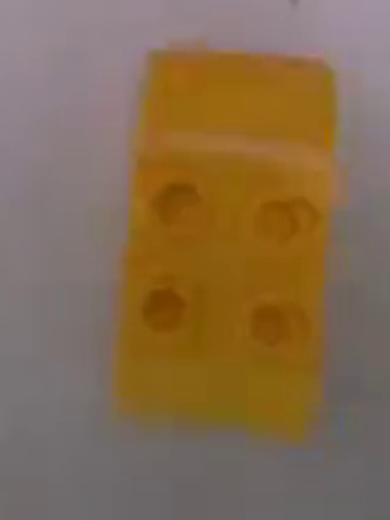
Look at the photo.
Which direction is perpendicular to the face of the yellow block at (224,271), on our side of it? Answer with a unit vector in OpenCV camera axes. x=-0.01, y=0.30, z=-0.95
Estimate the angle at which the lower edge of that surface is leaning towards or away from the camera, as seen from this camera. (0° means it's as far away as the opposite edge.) Away by 18 degrees.
